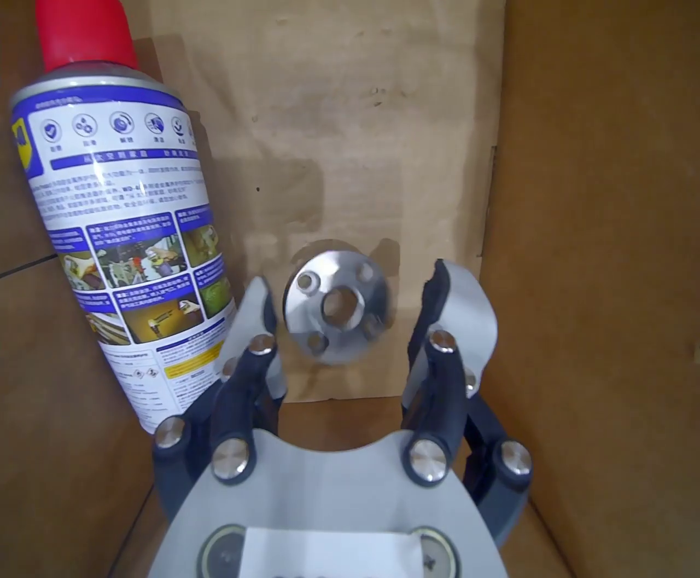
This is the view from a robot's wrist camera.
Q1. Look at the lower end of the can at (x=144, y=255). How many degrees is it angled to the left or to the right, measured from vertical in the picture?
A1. 13° right

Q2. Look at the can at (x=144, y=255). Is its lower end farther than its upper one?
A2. yes

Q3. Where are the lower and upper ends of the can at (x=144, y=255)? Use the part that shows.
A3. (x=189, y=416) and (x=105, y=62)

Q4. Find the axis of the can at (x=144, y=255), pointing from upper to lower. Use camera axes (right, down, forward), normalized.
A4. (0.01, 0.93, 0.36)

